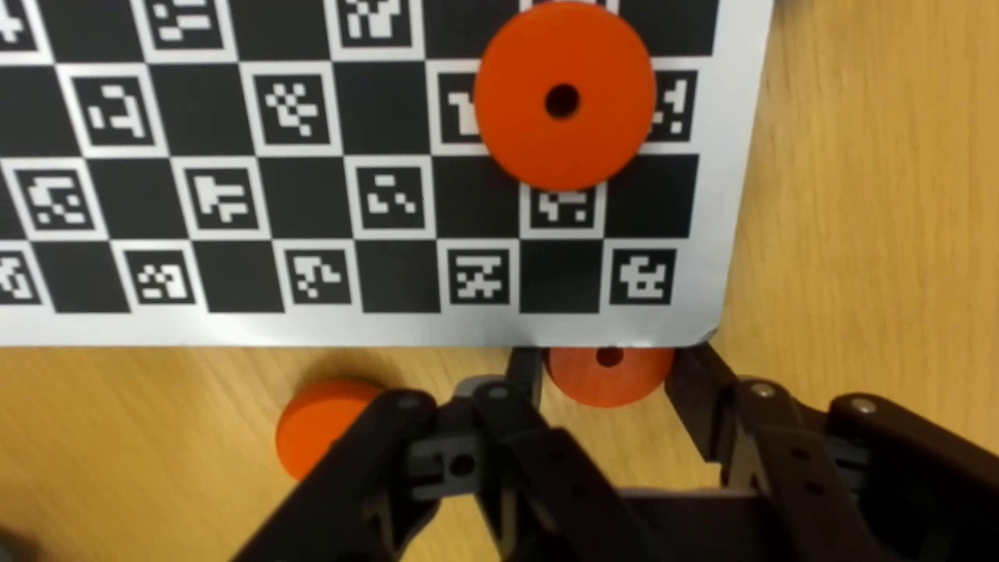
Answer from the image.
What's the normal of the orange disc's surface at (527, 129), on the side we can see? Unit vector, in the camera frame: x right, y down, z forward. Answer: x=0.00, y=0.39, z=-0.92
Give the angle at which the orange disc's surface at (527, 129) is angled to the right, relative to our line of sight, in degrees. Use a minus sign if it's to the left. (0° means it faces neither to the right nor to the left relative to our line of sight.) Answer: 3
